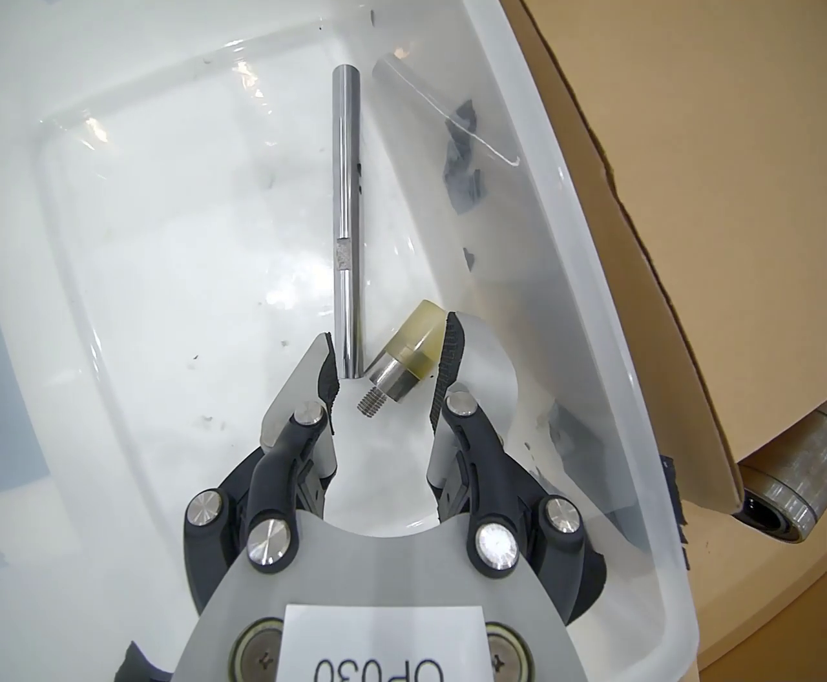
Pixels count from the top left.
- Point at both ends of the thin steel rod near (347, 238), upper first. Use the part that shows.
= (345, 64) and (348, 378)
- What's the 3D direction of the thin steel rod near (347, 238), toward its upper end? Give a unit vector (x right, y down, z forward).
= (-0.01, -1.00, -0.01)
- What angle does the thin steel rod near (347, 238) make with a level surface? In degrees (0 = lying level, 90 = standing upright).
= 2°.
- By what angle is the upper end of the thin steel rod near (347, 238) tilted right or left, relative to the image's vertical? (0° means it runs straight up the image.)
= 0°.
